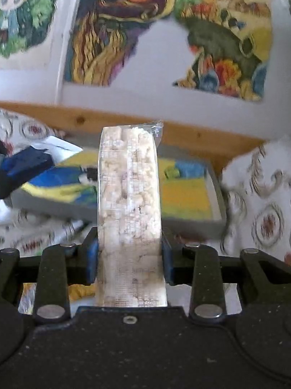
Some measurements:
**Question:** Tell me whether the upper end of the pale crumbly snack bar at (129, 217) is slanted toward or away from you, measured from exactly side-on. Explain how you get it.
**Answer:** Ends: upper (130, 126); lower (129, 307)
Axis, lower to upper (right, down, forward): [-0.02, -0.89, 0.45]
Result: away from me

